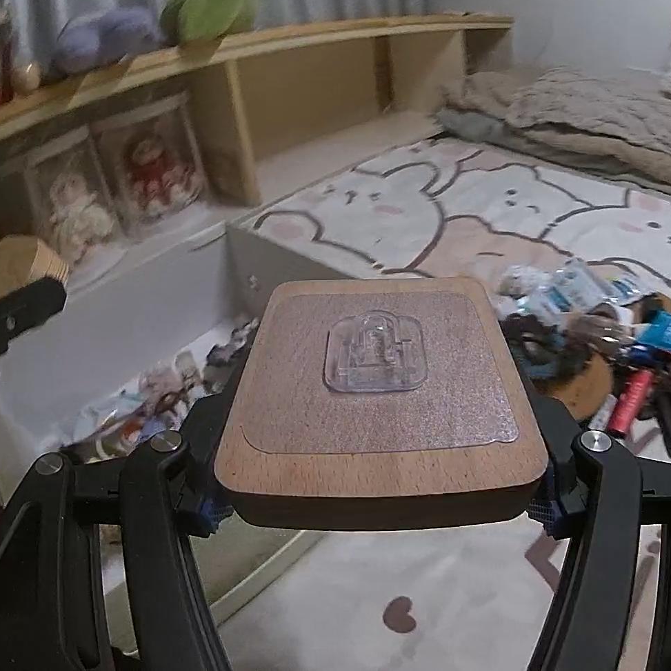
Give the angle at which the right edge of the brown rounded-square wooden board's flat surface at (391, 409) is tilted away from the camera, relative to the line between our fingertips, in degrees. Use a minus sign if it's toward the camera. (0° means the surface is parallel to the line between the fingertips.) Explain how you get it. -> Normal (right, down, forward): x=-0.07, y=-0.75, z=-0.66
Line between the fingertips: x=0.99, y=0.01, z=-0.10
Result: -1
